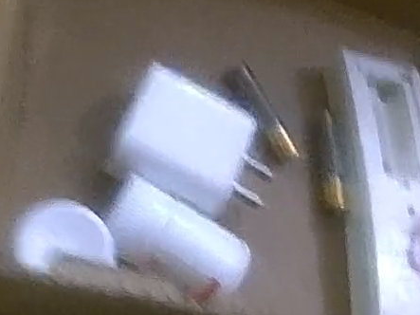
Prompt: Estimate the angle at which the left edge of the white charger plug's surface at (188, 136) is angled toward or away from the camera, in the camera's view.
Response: 23° toward the camera

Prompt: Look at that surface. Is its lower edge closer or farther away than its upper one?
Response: closer

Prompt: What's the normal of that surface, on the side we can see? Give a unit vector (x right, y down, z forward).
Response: x=0.38, y=-0.39, z=-0.84

